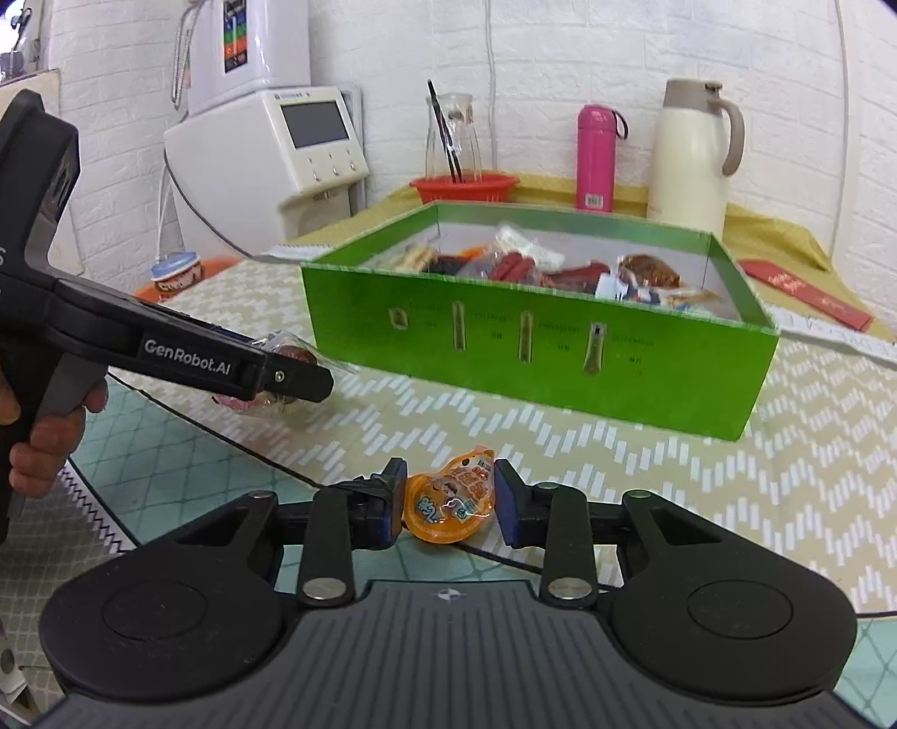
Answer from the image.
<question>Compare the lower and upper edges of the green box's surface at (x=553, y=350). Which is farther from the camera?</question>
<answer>The lower edge.</answer>
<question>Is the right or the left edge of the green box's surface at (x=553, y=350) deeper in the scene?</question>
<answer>The left edge.</answer>
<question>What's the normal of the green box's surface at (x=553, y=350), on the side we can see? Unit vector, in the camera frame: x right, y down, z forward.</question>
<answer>[-0.40, 0.51, -0.76]</answer>
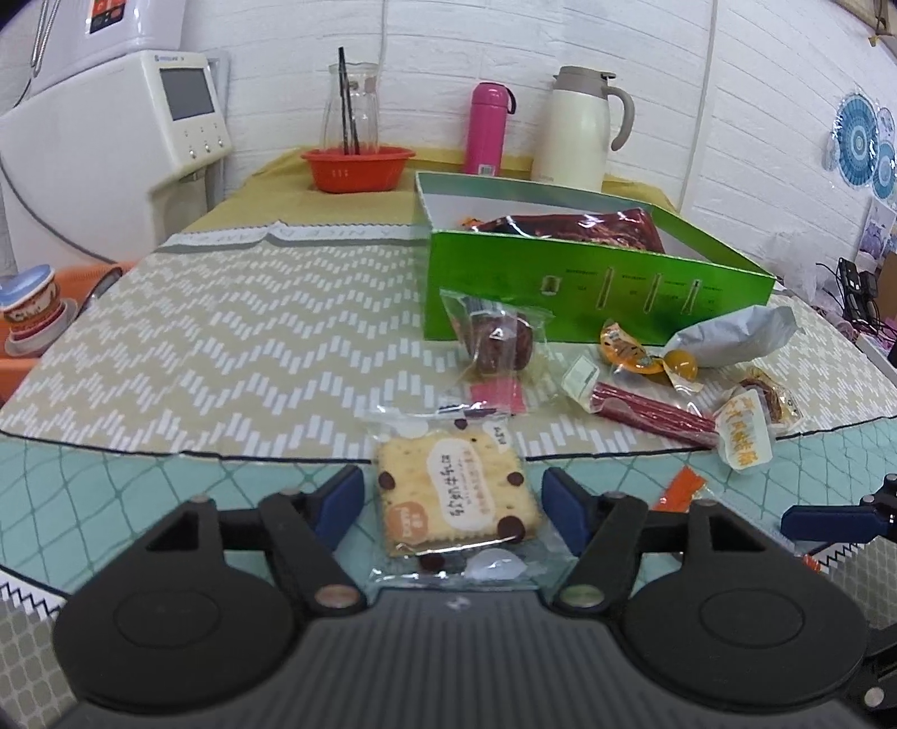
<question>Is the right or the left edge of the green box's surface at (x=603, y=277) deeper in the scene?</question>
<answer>The right edge.</answer>
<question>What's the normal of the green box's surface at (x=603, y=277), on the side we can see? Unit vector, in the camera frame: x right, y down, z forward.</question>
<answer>[0.11, 0.60, -0.79]</answer>
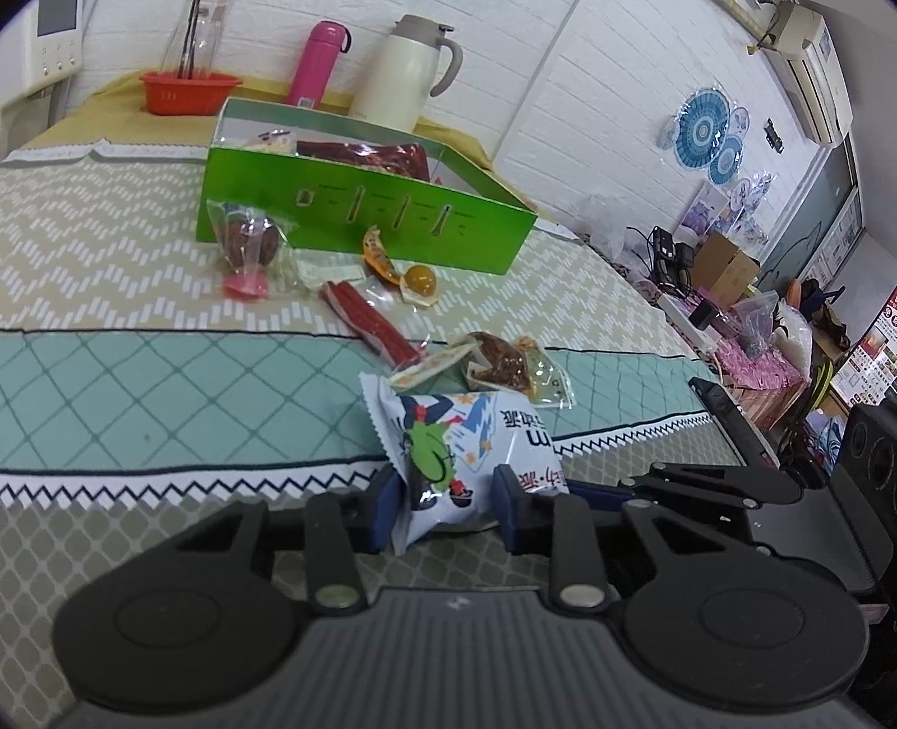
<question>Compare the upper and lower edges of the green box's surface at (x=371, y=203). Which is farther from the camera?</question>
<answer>The lower edge.</answer>
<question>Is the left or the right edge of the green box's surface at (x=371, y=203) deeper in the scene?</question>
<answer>The right edge.</answer>
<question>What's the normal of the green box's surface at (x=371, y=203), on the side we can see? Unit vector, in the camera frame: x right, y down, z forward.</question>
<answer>[0.40, 0.71, -0.59]</answer>
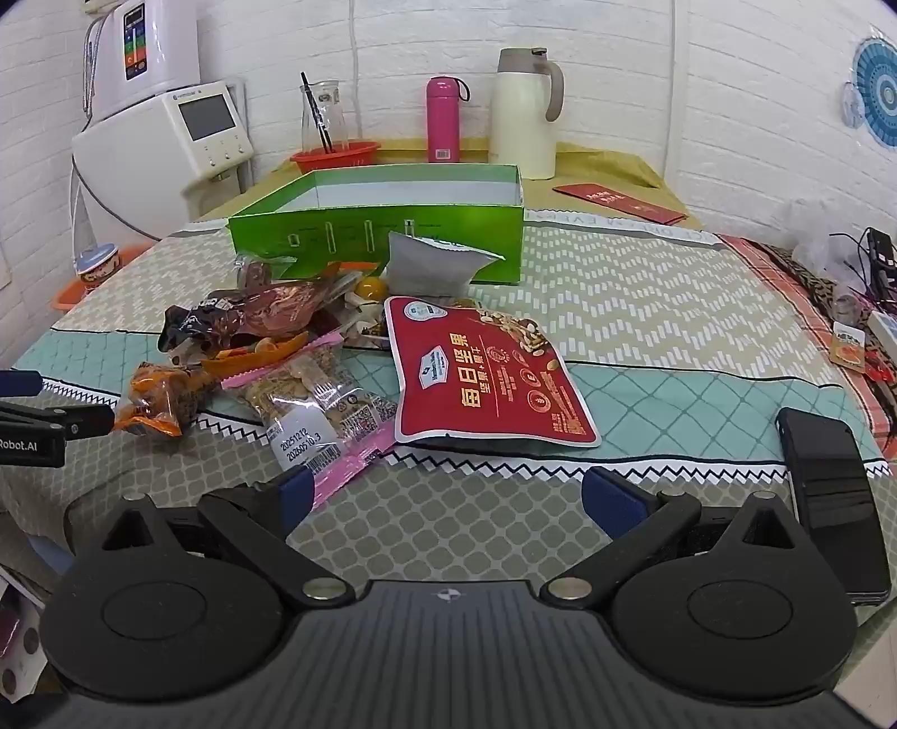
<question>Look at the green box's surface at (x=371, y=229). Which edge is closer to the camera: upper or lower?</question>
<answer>The upper edge.</answer>
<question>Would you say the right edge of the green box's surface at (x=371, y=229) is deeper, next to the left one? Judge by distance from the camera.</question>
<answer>No.</answer>
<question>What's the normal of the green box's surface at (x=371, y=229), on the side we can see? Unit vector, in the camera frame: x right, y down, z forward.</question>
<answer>[-0.13, 0.61, -0.78]</answer>
